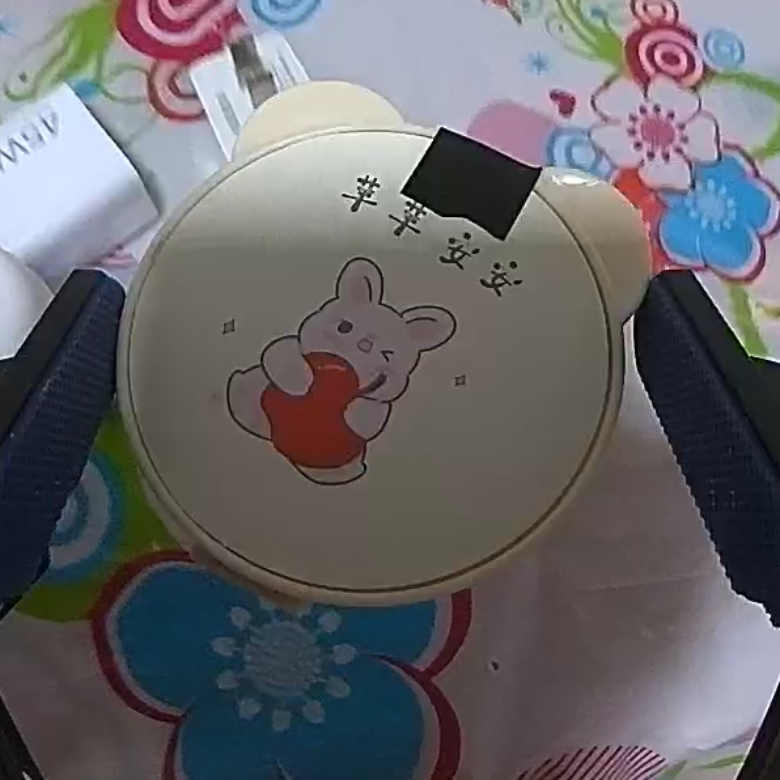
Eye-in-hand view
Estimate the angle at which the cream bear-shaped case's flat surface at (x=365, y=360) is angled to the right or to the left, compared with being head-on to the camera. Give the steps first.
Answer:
Normal (right, down, forward): (-0.05, -0.18, -0.98)
Result: left by 4°
